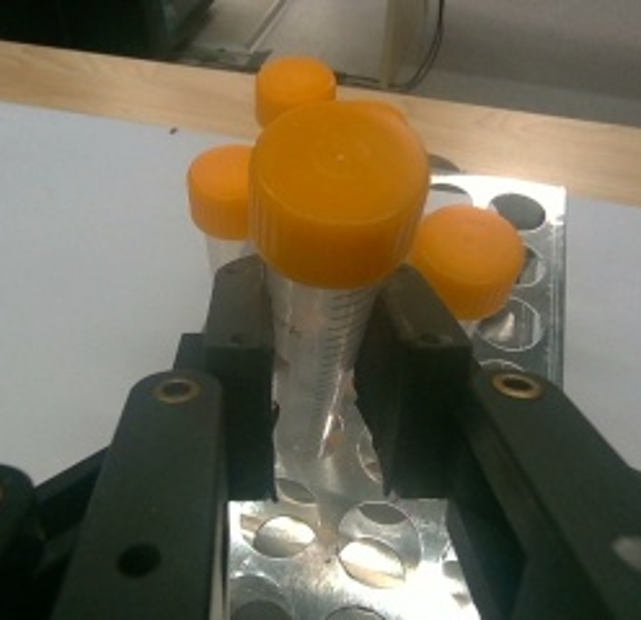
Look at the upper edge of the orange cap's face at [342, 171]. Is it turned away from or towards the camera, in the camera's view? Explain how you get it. Normal (right, down, forward): [0.07, -0.38, -0.92]
Result: Away.
